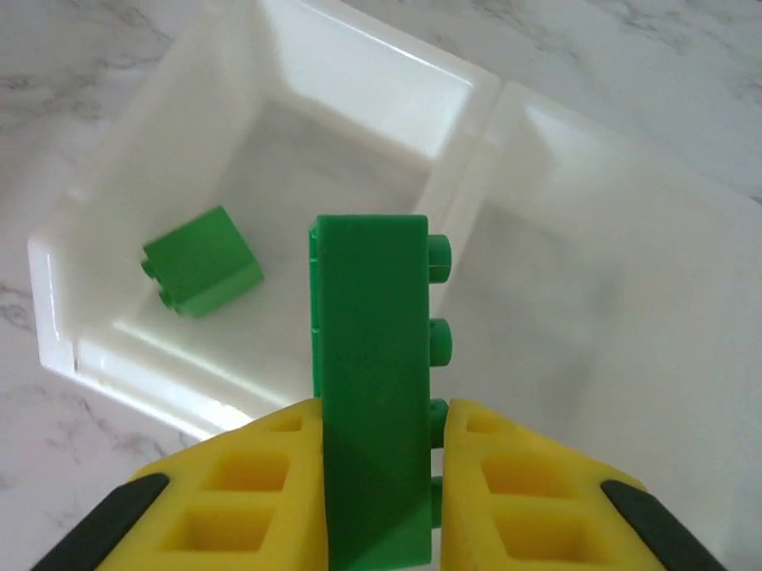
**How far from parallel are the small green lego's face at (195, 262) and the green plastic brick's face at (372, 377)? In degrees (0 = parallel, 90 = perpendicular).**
15 degrees.

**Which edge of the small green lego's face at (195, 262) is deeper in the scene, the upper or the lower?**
Upper.

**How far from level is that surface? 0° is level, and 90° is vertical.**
2 degrees.

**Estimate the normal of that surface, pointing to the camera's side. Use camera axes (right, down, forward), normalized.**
x=0.15, y=-0.21, z=-0.97

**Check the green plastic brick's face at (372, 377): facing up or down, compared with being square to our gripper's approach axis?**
Up.

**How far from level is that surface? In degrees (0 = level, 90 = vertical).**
16 degrees.

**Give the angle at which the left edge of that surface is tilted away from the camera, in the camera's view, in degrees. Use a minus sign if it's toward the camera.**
-3

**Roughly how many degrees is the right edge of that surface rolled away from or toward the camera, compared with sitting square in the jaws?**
4 degrees away.

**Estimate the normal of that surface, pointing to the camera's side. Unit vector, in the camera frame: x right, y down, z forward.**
x=0.06, y=0.02, z=-1.00

